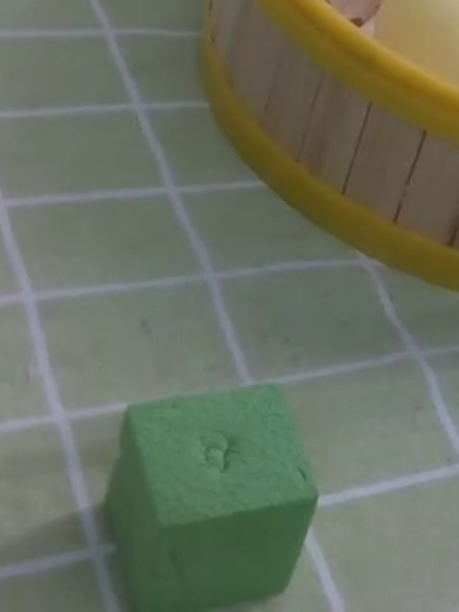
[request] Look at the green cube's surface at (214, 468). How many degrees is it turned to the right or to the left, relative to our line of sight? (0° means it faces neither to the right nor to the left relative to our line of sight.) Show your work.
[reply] Normal (right, down, forward): x=0.19, y=-0.67, z=-0.72
Result: to the right by 12 deg
